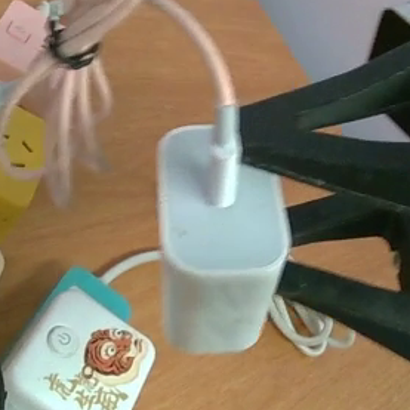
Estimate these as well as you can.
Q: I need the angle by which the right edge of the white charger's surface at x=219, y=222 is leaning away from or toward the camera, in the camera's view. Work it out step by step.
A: Normal (right, down, forward): x=-0.02, y=-0.50, z=-0.87
Result: 0°
